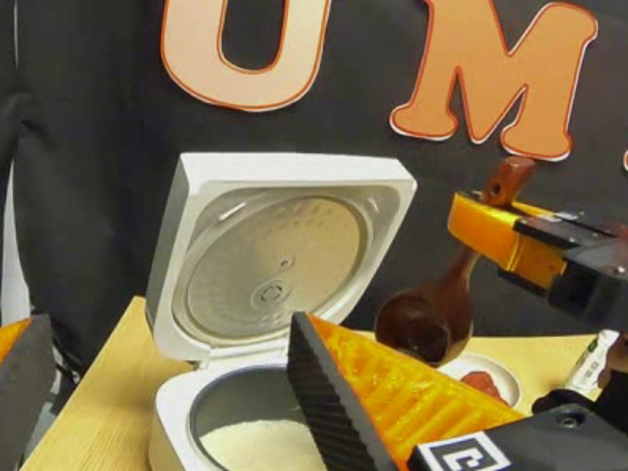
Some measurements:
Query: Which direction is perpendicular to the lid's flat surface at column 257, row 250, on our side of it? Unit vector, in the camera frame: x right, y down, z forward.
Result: (0.54, 0.60, -0.58)
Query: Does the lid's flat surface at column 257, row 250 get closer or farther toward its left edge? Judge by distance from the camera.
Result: closer
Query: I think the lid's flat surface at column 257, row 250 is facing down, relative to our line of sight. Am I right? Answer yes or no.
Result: yes
